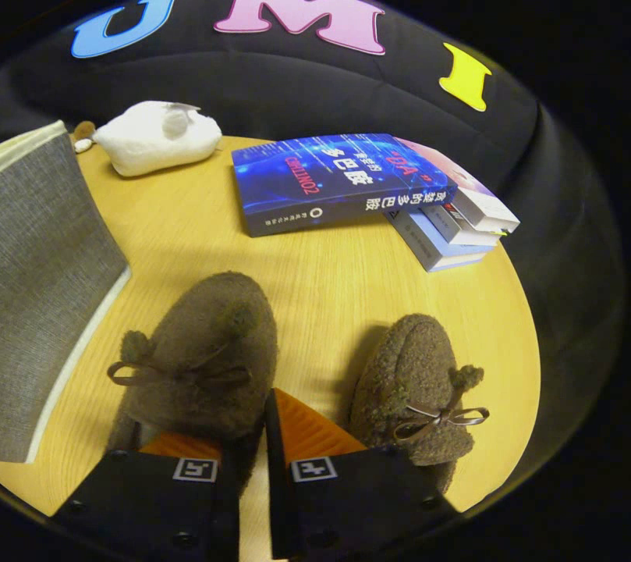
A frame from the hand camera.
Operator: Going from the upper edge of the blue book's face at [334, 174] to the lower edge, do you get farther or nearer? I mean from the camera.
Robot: Nearer
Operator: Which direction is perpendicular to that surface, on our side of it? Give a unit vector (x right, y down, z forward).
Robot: [0.02, -0.50, -0.87]
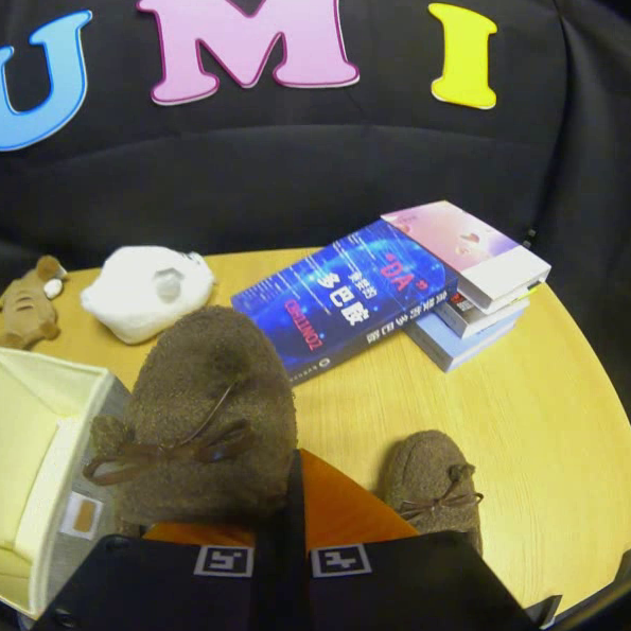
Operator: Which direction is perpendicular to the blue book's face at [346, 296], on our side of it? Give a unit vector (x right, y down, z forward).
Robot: [-0.26, -0.58, -0.77]
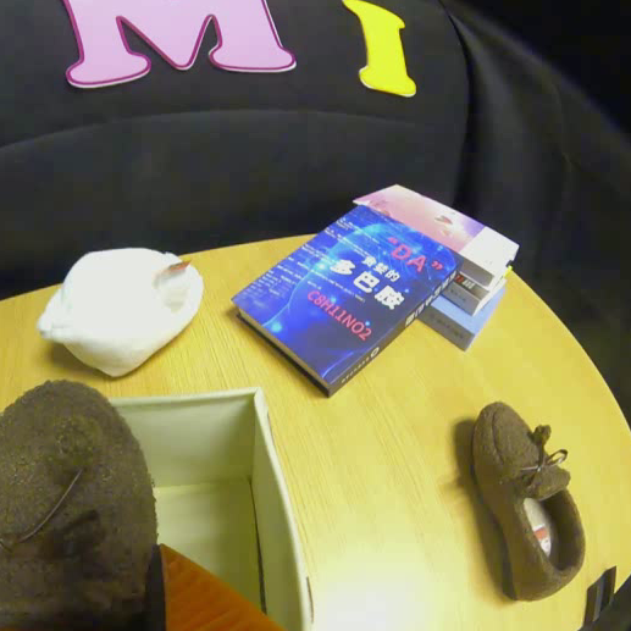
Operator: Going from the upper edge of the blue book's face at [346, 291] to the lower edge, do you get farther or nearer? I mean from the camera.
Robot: Nearer
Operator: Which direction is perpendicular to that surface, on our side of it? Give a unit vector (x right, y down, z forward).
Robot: [-0.05, -0.59, -0.80]
